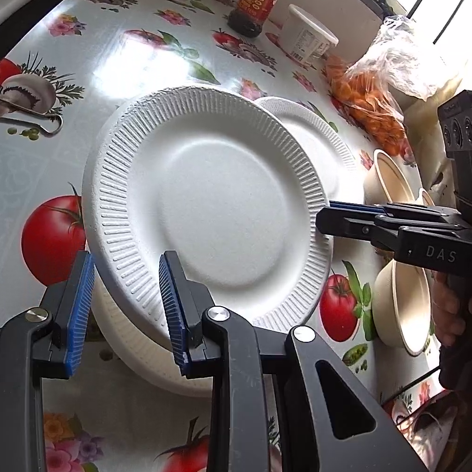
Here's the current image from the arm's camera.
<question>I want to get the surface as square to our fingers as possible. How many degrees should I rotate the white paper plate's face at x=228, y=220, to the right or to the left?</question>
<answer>turn it left by 15°</answer>
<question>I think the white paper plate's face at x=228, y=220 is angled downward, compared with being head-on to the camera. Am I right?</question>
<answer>no</answer>
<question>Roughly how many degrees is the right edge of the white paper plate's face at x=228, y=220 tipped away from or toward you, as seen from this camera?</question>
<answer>away by 34°</answer>
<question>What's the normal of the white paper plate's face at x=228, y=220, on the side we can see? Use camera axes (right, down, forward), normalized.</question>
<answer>[0.55, -0.25, -0.79]</answer>
